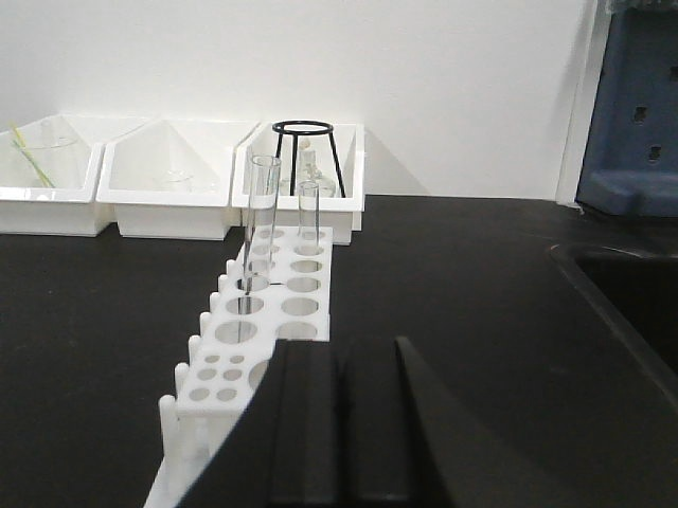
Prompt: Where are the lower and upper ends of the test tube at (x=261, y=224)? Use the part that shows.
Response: (x=253, y=293) and (x=270, y=156)

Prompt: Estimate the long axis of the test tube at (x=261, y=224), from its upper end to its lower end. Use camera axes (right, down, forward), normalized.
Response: [-0.17, 0.86, 0.48]

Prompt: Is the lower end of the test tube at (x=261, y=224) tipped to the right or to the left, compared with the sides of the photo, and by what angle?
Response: 7° to the left

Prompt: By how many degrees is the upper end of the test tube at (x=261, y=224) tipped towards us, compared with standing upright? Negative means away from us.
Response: 6

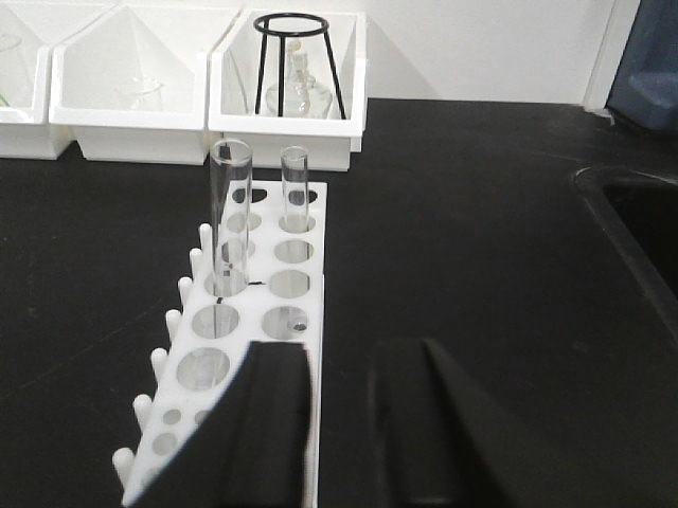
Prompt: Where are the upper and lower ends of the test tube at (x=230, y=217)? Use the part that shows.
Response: (x=231, y=138) and (x=230, y=295)

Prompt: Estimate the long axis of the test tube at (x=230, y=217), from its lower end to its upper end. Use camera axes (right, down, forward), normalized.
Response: [0.15, -0.67, -0.72]

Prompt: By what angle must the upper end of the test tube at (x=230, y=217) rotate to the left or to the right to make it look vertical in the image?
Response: 0°

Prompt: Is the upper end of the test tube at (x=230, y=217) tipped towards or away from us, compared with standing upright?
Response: towards us

